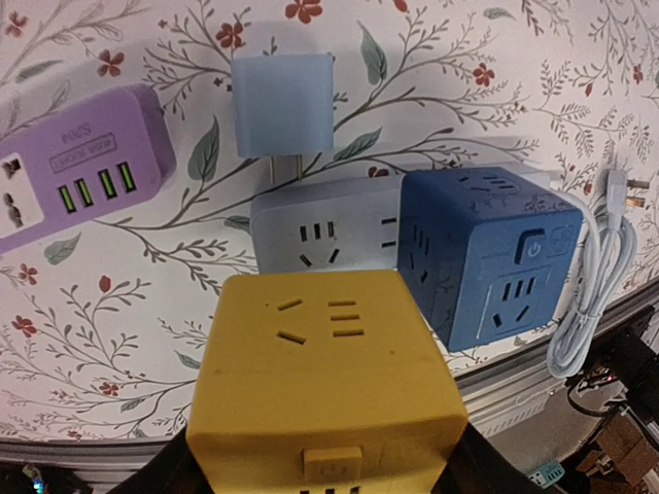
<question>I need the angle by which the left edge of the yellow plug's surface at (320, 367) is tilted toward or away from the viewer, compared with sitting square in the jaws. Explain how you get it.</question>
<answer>Normal (right, down, forward): [0.00, -0.88, -0.48]
Line between the fingertips: [1.00, 0.00, 0.01]
Result: 0°</answer>
